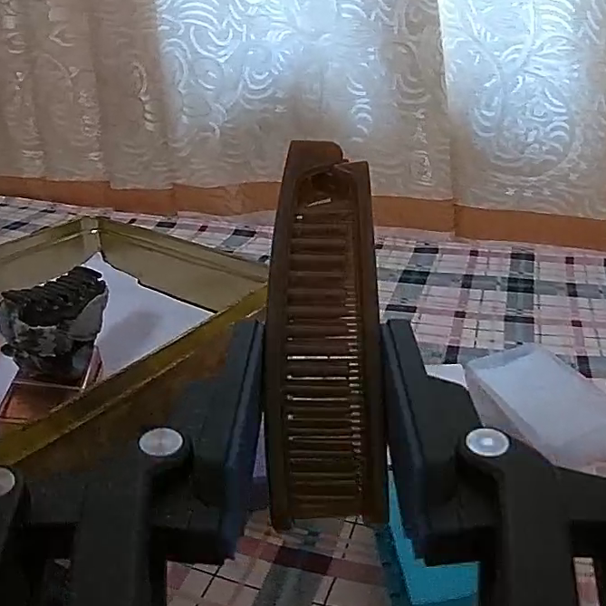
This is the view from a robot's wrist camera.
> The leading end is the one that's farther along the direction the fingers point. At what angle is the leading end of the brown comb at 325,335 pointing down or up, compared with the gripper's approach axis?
Up by 37°.
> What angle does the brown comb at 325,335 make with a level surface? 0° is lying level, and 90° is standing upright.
35°.
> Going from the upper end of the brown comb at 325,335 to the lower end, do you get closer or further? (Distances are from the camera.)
Closer.
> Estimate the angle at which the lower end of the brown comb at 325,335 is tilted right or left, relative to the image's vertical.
0°.
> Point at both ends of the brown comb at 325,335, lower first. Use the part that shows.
326,527 and 323,141
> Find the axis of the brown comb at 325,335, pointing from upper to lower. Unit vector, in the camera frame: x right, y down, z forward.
(-0.01, 0.90, -0.45)
